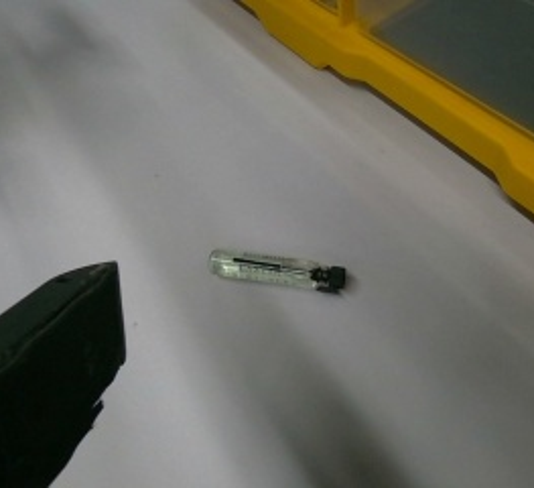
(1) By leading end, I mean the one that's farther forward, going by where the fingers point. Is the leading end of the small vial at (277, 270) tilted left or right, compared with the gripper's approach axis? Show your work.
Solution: Ends: left (209, 261); right (344, 279)
Axis, right to left (right, down, forward): (-0.94, -0.11, 0.33)
Fingers: (0.05, -0.31, 0.95)
Result: left
